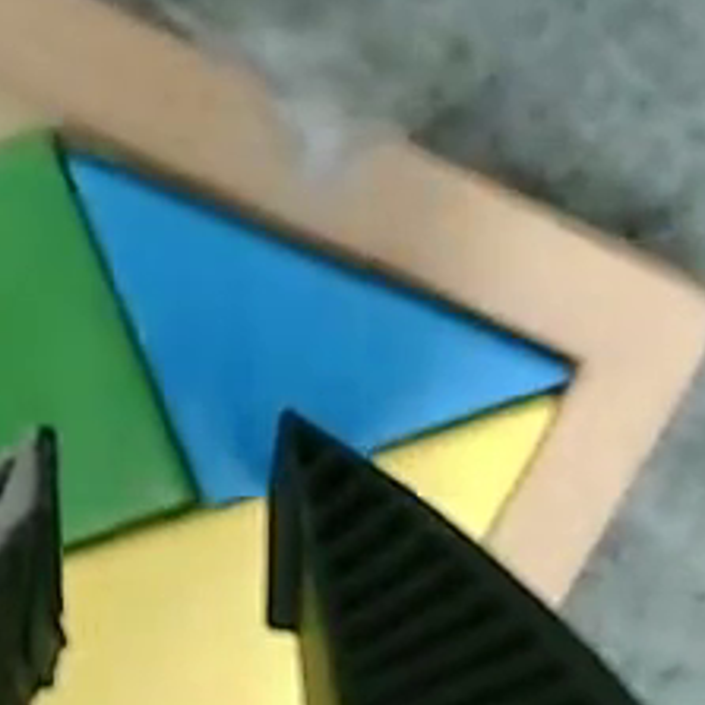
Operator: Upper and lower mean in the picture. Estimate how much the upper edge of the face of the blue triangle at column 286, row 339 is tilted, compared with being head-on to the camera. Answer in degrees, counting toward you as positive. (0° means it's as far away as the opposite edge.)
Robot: 16
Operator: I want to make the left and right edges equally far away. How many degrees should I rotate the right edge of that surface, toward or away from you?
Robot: turn it 7 deg toward me
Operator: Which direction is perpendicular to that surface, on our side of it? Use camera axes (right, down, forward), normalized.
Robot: x=0.16, y=0.28, z=-0.95
